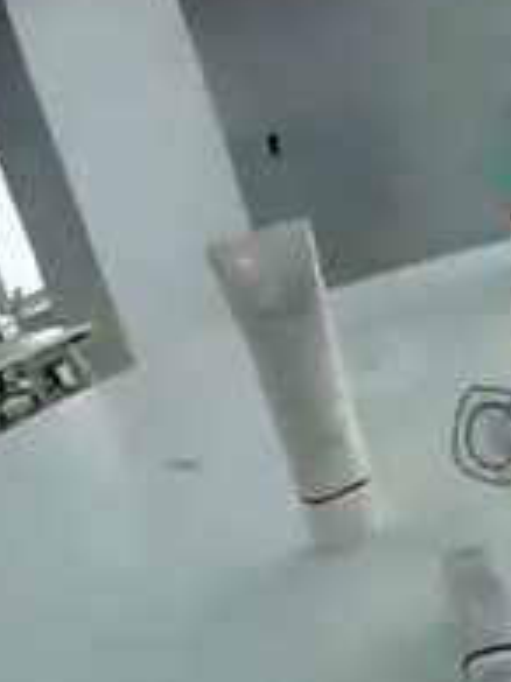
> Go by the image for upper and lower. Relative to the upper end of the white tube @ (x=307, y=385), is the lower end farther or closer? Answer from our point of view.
farther
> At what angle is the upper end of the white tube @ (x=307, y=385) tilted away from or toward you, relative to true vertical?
away by 3 deg
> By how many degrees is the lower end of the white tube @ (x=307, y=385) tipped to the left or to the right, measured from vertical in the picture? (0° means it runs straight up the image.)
right by 17 deg
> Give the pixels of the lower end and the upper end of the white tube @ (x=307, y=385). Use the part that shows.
(x=354, y=542) and (x=257, y=231)
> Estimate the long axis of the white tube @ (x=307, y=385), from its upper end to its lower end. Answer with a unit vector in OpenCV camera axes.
x=0.31, y=0.95, z=0.11
